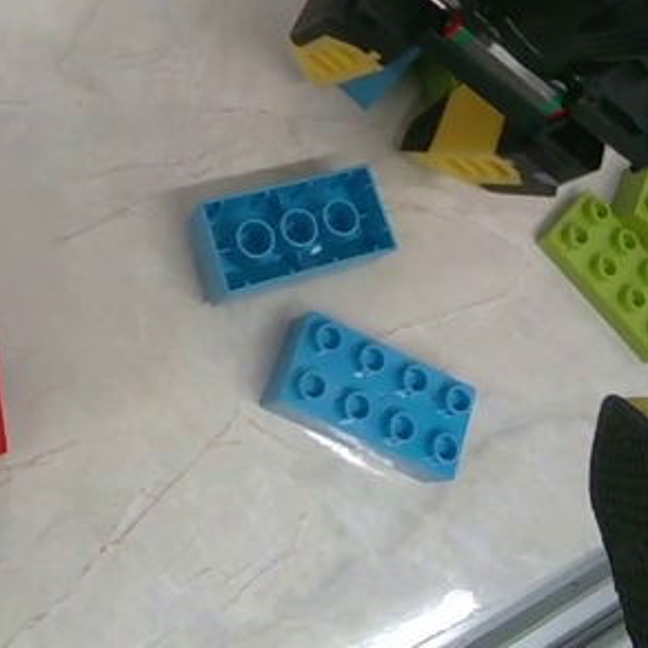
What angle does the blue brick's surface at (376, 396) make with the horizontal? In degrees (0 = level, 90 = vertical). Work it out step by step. Normal (right, down, forward): (0.35, -0.16, -0.92)
Up: (0.37, -0.17, -0.91)
Result: 2 deg
